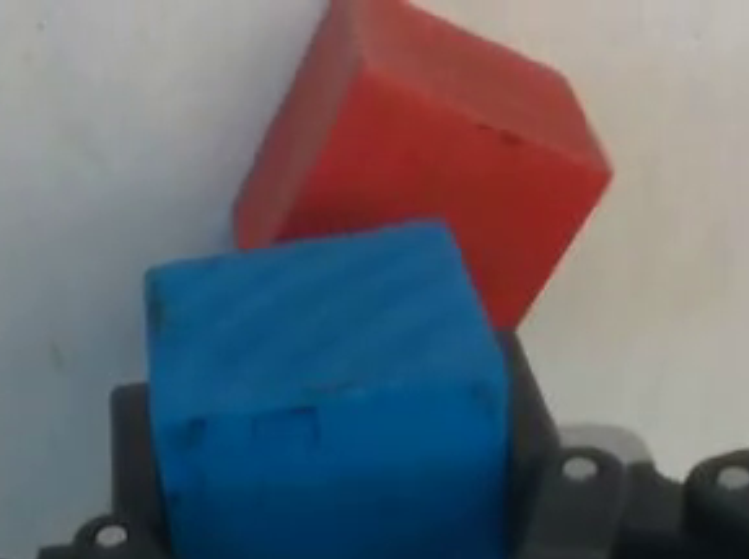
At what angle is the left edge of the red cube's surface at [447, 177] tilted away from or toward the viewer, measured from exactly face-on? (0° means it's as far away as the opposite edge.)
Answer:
6 degrees toward
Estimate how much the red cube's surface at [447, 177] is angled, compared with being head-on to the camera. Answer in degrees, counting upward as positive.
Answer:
-27
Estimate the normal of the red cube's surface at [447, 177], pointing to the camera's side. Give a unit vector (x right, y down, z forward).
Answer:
x=0.06, y=0.50, z=-0.86
